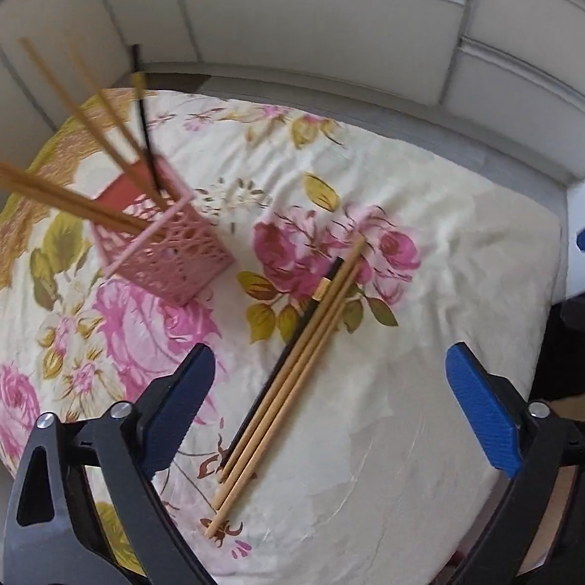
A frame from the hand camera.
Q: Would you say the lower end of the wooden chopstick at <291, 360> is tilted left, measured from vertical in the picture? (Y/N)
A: Y
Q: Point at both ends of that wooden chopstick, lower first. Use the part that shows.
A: <218, 481> and <364, 236>
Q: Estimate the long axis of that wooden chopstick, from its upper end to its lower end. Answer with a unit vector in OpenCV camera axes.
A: x=-0.52, y=0.84, z=-0.17
